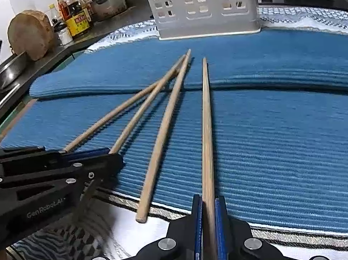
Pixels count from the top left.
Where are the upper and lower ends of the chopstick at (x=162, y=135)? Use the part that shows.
(x=190, y=49) and (x=139, y=222)

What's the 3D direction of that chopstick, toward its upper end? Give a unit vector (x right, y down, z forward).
(0.19, -0.73, 0.66)

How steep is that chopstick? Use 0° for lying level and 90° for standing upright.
4 degrees

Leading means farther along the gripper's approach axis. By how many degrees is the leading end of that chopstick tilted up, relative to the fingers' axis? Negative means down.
37

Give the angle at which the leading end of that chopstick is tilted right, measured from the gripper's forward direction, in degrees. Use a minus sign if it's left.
7

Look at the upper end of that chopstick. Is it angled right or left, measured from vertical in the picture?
Right

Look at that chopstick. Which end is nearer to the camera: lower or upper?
Lower

